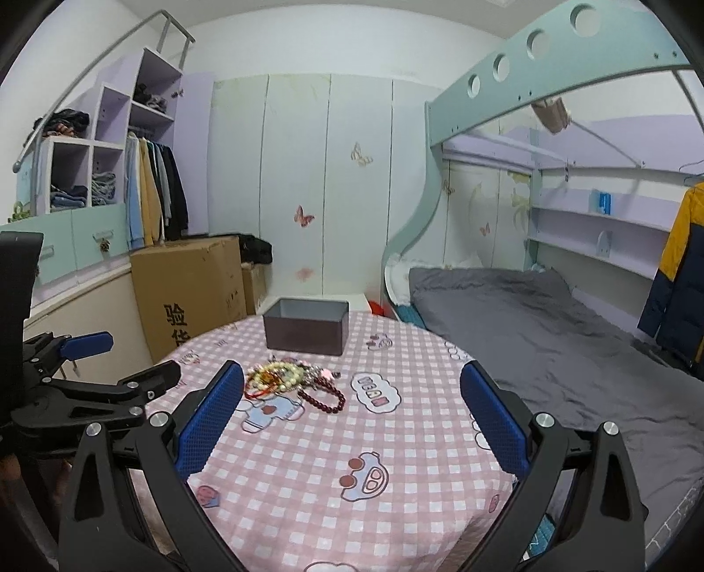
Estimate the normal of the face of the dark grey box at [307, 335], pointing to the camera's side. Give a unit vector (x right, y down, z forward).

(-0.12, 0.28, -0.95)

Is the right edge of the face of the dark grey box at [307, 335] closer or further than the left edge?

Closer.

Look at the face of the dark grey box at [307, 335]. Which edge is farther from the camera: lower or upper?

Lower.

